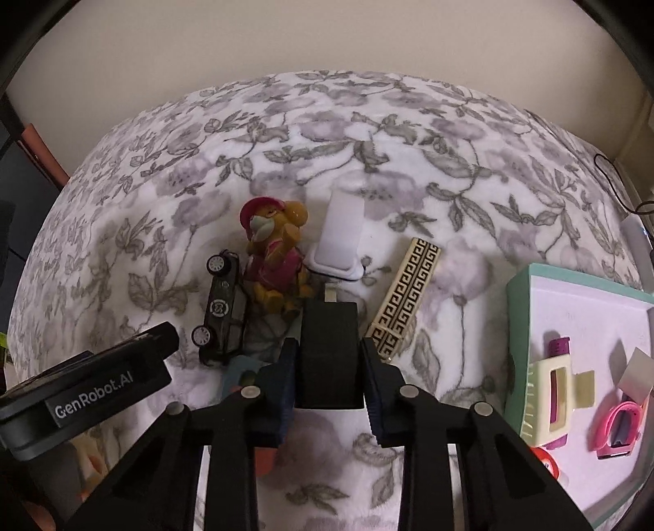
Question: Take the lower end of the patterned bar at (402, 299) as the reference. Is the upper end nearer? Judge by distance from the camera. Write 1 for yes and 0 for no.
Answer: 0

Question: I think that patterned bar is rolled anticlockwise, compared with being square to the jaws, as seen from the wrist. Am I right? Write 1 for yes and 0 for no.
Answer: 0

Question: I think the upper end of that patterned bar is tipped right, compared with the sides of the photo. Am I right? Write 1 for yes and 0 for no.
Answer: 1

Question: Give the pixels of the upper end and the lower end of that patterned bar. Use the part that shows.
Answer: (426, 240) and (375, 355)

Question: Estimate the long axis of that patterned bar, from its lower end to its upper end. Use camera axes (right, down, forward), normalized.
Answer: (0.48, -0.81, 0.34)

